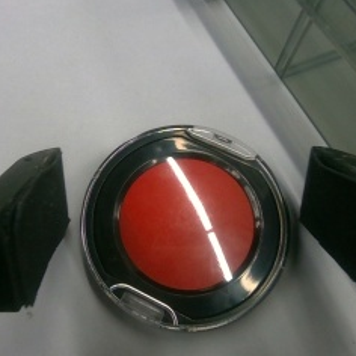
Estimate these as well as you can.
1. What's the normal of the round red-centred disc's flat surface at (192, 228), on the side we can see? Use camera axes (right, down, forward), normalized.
(0.04, -0.32, -0.95)
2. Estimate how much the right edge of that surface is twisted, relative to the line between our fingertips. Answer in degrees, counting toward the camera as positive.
1
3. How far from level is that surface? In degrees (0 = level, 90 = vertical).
3 deg
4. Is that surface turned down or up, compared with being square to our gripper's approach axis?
up
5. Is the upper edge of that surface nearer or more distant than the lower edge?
more distant
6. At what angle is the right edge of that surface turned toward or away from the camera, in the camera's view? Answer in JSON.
{"direction": "away", "degrees": 5}
